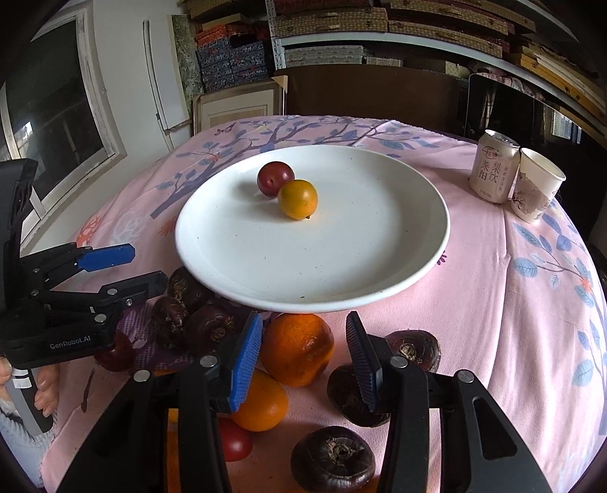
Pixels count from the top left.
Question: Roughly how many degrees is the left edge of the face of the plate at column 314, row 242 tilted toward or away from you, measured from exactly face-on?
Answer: 4 deg away

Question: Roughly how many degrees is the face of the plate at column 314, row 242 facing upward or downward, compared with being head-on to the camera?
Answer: 46 deg up

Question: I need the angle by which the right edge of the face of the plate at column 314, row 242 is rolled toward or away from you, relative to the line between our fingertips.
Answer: 5 deg toward

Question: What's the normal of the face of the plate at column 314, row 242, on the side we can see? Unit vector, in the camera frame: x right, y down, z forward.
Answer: [-0.08, -0.70, -0.71]

